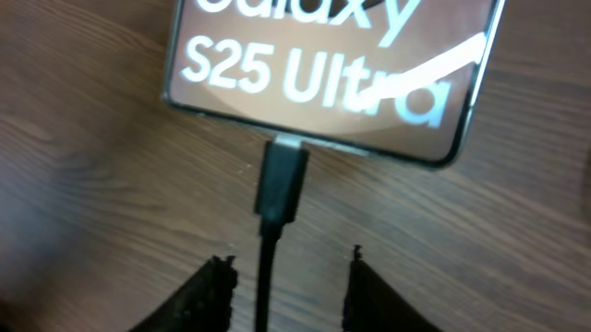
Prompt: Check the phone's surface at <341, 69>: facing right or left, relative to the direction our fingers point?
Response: Left

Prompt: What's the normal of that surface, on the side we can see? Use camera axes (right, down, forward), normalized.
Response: (-0.26, 0.08, -0.96)

